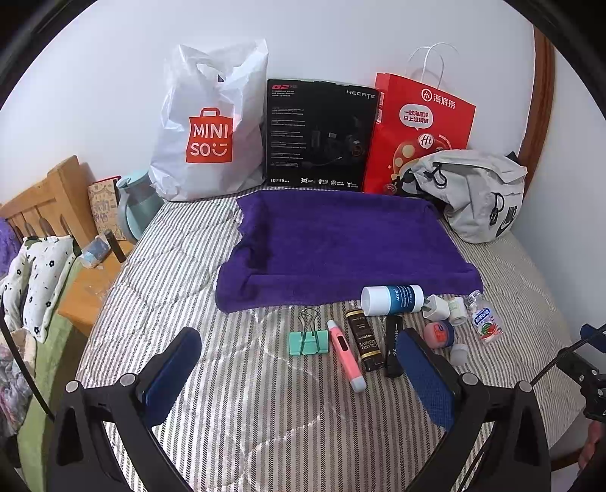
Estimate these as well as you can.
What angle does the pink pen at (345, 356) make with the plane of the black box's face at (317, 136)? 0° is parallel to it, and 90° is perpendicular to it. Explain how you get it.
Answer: Ends: upper (329, 319); lower (362, 391)
Axis, lower to upper (right, down, forward): x=-0.32, y=-0.65, z=0.69
Other normal: x=0.00, y=0.66, z=-0.75
Result: 71 degrees
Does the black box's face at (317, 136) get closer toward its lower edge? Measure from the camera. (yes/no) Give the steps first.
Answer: Normal (right, down, forward): x=0.00, y=0.66, z=-0.75
Result: no
